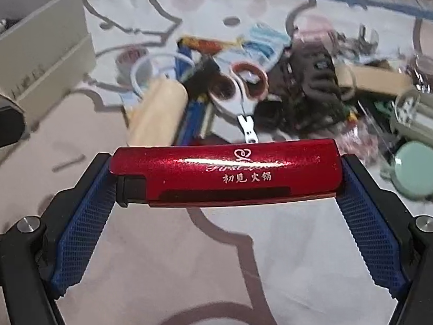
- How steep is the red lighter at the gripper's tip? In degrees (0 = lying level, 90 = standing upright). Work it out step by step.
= Ends: right (x=341, y=165); left (x=109, y=178)
Axis, left to right (right, down, forward): [1.00, -0.05, -0.02]
Up: [-0.08, -0.64, -0.77]
Result: 2°
